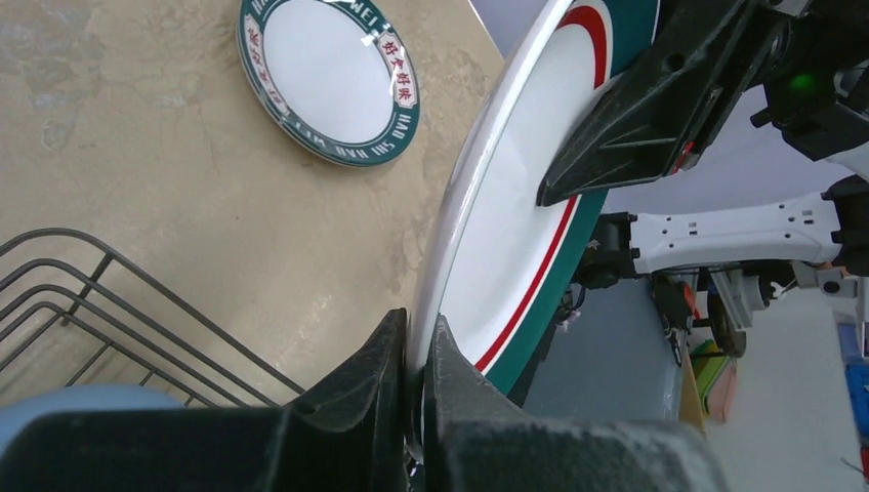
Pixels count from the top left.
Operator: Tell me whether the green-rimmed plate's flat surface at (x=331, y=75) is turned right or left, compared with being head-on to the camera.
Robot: right
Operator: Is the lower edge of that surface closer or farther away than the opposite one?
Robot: closer
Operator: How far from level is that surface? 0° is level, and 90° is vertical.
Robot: 3 deg
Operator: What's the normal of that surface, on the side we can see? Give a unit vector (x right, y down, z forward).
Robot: x=0.71, y=-0.15, z=-0.69
